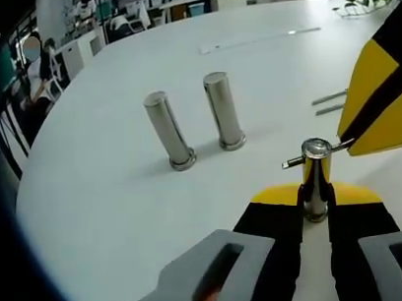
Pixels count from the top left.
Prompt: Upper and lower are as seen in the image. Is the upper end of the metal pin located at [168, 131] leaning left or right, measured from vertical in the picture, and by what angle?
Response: left by 26 deg

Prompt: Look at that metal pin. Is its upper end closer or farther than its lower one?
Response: closer

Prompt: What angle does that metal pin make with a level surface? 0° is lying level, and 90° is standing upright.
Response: 90 deg

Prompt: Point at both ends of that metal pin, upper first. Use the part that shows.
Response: [151, 93] and [188, 168]

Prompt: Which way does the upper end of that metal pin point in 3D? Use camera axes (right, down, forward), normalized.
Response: (-0.32, -0.68, -0.66)

